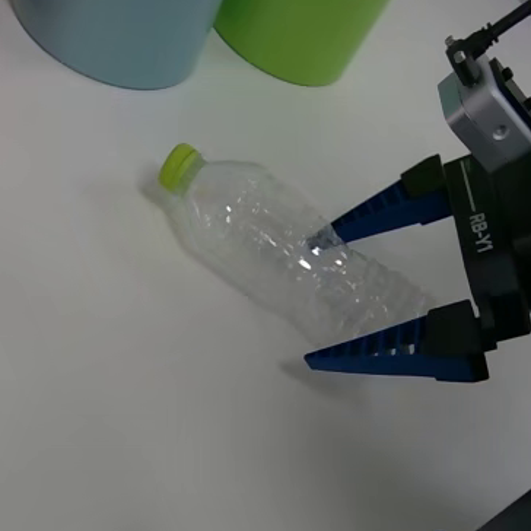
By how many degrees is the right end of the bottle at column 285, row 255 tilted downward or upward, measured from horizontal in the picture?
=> down by 34 degrees
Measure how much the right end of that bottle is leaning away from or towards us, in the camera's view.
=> away by 14 degrees
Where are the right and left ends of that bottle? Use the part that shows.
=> column 406, row 338 and column 160, row 170
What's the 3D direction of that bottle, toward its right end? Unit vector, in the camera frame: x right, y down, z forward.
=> (0.82, 0.54, 0.21)
